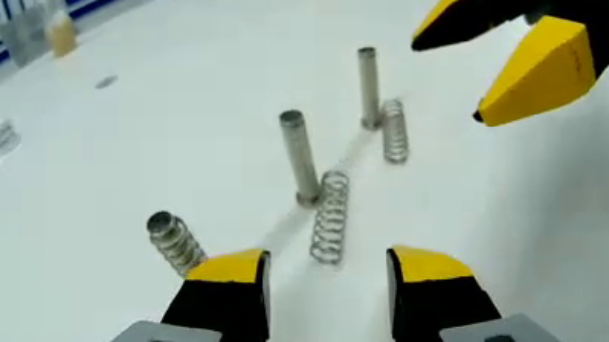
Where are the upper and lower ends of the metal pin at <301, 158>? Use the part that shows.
<289, 110> and <313, 206>

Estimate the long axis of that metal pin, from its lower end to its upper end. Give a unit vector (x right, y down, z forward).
[-0.17, -0.69, -0.70]

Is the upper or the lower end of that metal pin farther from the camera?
Lower

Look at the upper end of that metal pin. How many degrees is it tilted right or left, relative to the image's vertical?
14° left

